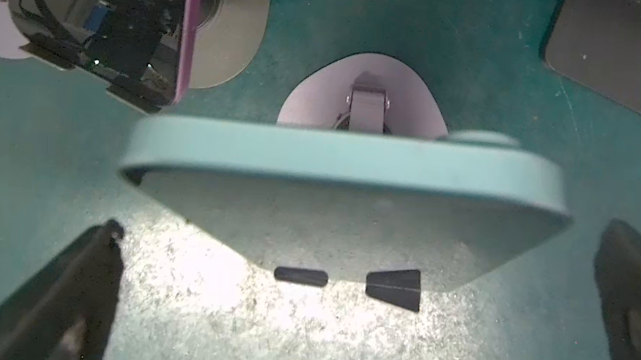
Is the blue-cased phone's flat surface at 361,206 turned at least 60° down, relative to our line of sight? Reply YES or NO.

YES

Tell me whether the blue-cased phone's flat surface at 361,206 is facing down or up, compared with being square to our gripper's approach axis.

down

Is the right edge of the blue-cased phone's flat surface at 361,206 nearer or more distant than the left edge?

nearer

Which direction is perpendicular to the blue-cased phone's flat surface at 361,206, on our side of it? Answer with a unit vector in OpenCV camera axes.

[-0.12, 0.97, -0.23]

